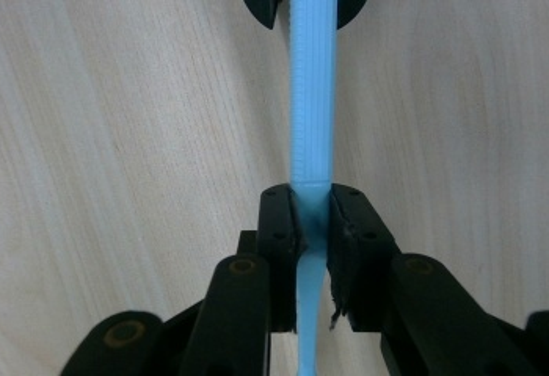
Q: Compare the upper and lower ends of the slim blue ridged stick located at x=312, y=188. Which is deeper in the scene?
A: The lower end.
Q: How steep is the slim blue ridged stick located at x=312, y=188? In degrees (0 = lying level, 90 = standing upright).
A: 4 degrees.
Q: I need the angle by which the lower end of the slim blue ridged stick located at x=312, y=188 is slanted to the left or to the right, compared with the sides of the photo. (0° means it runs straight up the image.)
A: 1 degree to the left.
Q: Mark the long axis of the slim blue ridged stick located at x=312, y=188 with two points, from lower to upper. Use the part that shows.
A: x=309, y=375 and x=314, y=0
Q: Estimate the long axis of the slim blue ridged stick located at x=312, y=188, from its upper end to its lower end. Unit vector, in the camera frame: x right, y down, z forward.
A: (0.01, 0.96, 0.26)
